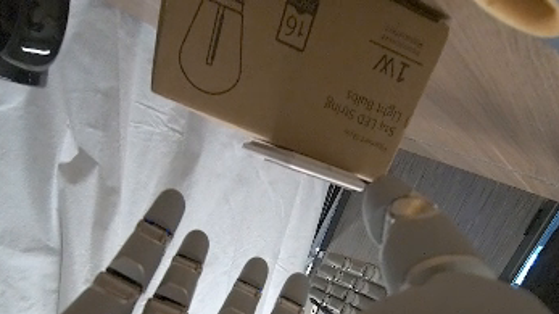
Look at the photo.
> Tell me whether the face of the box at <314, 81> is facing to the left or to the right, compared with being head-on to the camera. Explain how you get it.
Normal (right, down, forward): (0.12, 0.07, -0.99)
Result: to the right
